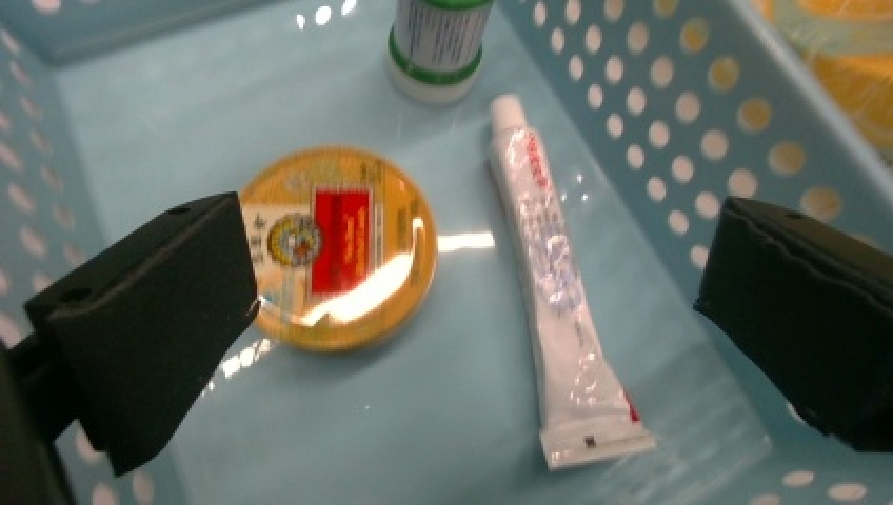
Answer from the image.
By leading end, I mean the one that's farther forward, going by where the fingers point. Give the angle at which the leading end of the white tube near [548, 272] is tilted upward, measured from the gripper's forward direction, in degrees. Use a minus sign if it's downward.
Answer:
58
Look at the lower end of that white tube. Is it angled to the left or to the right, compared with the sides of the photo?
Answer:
Right
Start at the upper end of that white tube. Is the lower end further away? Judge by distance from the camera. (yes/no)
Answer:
No
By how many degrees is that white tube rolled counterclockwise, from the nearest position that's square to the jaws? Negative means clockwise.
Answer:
12
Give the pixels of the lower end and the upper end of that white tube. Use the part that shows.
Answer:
[593, 464] and [505, 94]
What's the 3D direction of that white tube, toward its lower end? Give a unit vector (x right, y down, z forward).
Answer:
(0.18, 0.95, -0.24)
